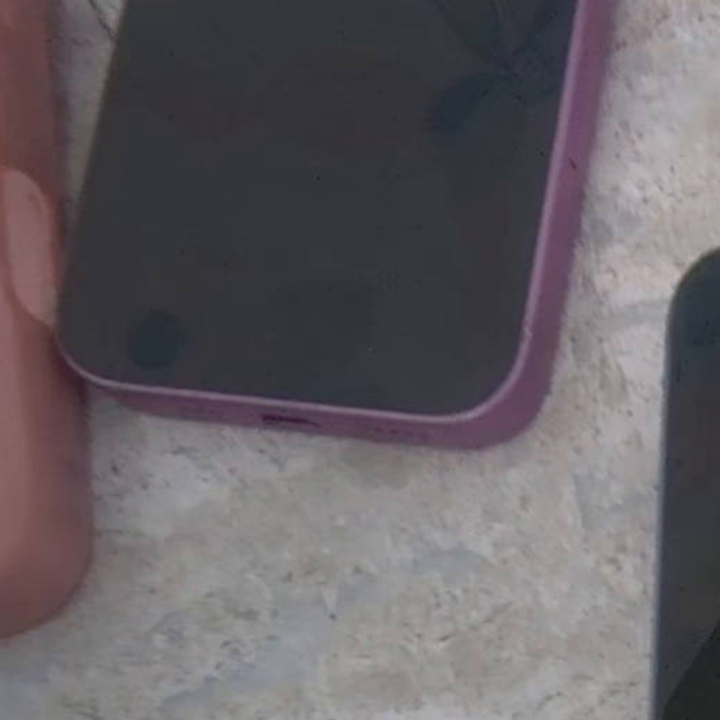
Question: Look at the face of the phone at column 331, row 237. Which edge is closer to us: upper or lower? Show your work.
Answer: Normal (right, down, forward): x=-0.51, y=-0.48, z=-0.71
Result: lower

